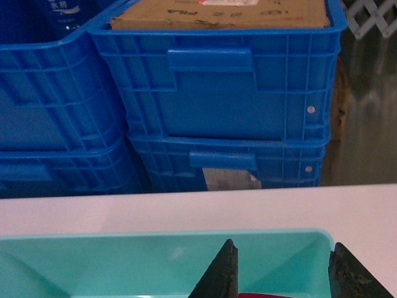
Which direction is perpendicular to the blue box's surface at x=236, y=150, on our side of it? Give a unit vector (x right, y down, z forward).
x=-0.24, y=0.66, z=-0.72

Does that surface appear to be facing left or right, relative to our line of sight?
Left.

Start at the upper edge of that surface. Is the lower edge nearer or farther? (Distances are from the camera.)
Farther.

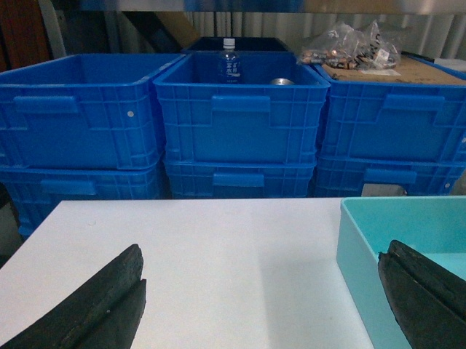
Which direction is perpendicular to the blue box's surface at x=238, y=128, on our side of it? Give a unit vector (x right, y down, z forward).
x=-0.04, y=0.52, z=-0.85

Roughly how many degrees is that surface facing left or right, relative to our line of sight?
1° left.

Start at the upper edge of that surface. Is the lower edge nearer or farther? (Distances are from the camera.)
Farther.

